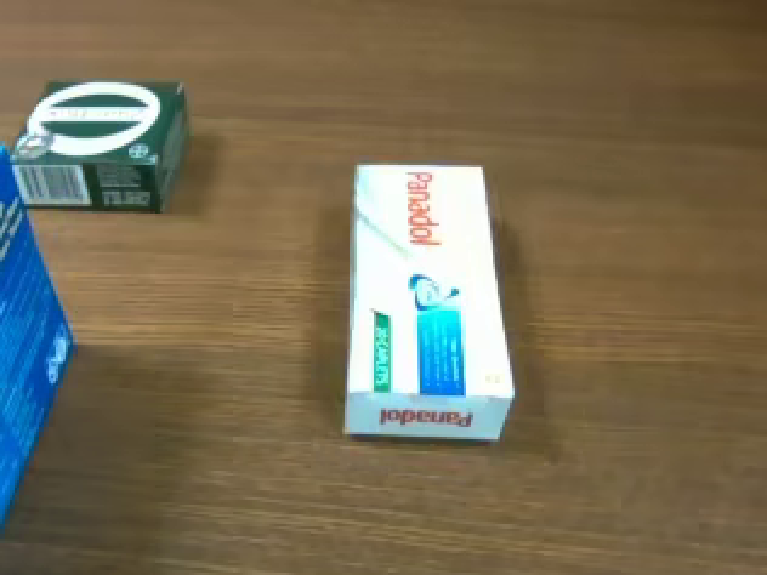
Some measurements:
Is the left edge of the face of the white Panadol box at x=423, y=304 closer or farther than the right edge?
closer
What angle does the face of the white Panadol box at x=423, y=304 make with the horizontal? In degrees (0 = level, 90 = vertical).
1 degree
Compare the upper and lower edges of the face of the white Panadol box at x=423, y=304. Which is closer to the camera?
the lower edge
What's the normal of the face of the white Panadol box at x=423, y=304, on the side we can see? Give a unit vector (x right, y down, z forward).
(0.07, -0.73, -0.68)
